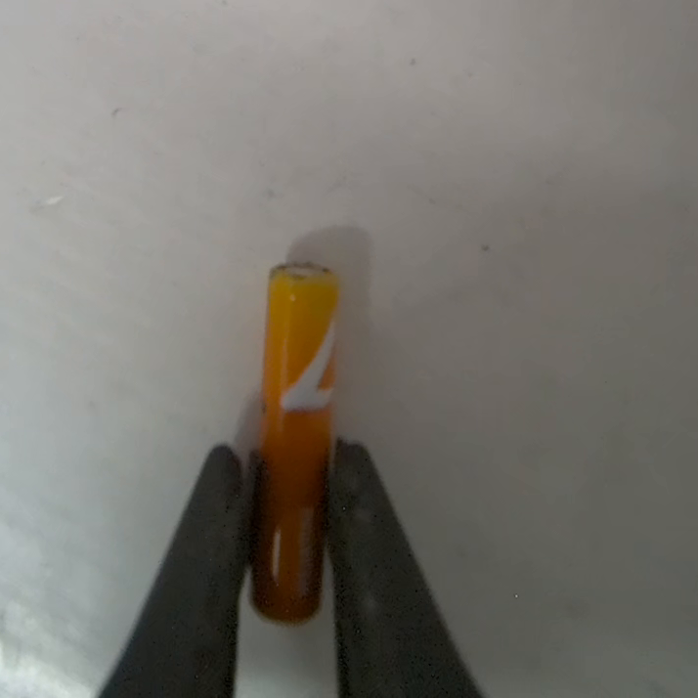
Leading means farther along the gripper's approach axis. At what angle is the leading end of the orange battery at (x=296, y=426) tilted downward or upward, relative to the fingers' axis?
up by 59°

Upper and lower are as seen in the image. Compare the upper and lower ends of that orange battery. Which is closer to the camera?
upper

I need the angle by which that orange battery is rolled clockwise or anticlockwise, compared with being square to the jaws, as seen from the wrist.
clockwise by 5°

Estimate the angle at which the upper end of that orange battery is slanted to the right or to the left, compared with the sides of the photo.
right by 4°

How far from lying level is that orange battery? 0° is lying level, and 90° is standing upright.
1°

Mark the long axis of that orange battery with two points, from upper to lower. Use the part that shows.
(x=306, y=264) and (x=284, y=621)

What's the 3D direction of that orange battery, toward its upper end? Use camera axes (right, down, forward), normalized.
[0.08, -0.96, -0.26]

